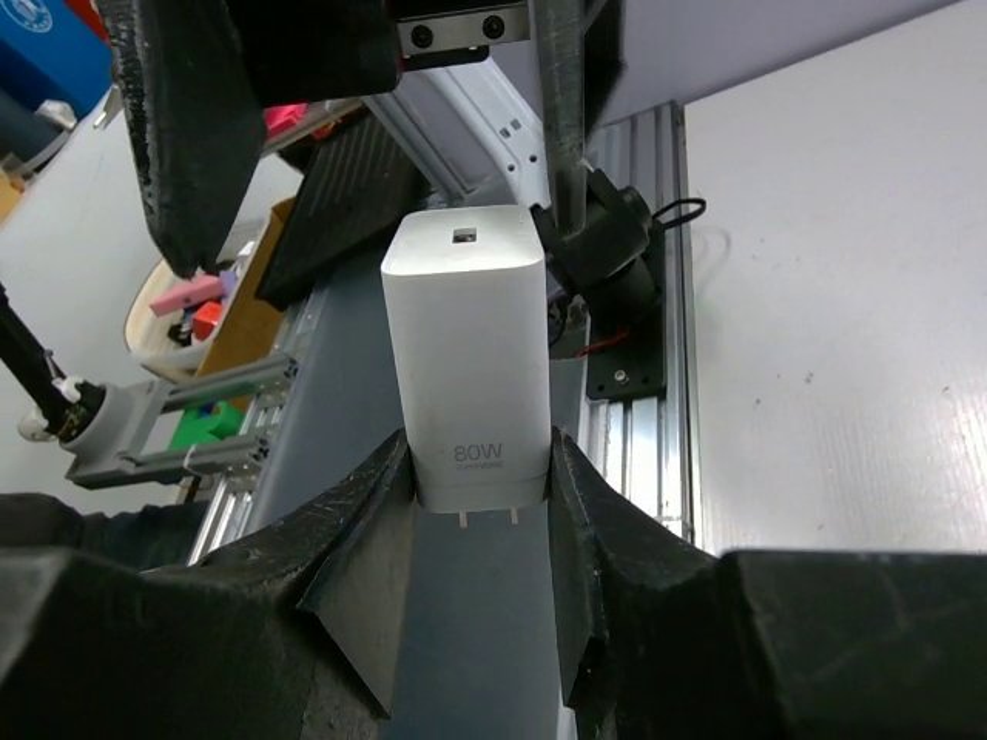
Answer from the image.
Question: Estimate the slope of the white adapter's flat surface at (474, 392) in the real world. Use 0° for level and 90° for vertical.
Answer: 69°

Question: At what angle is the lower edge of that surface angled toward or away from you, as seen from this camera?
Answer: 30° away

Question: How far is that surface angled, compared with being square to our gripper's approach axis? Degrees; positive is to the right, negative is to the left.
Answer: 3

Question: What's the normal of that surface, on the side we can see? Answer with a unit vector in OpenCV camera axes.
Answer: (0.02, 0.47, -0.88)

